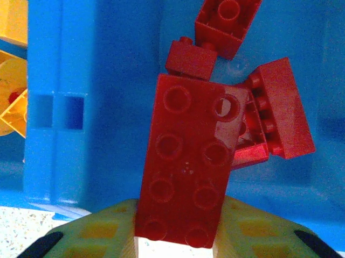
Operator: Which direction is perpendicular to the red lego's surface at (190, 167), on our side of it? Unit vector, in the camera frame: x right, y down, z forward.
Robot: [-0.03, 0.14, -0.99]
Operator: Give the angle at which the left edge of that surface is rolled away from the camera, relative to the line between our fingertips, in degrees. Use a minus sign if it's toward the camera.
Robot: 1
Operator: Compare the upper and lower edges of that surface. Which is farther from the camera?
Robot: The lower edge
